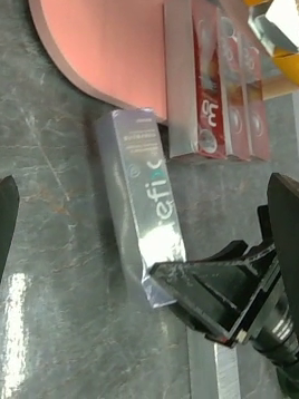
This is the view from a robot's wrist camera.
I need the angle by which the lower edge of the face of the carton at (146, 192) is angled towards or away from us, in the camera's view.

7 deg towards

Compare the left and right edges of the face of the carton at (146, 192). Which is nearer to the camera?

left

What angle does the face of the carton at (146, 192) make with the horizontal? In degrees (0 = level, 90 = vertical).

17 deg

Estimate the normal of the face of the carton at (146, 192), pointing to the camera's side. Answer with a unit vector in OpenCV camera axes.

(0.56, -0.09, -0.82)

